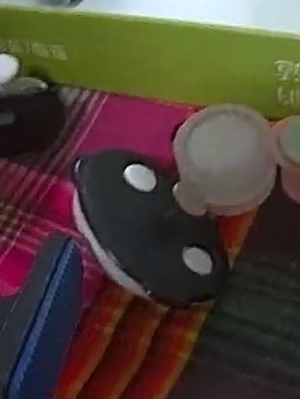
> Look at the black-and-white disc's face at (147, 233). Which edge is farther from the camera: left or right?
right
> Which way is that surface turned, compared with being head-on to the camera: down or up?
up
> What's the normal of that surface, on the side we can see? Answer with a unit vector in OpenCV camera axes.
x=0.56, y=-0.47, z=-0.68
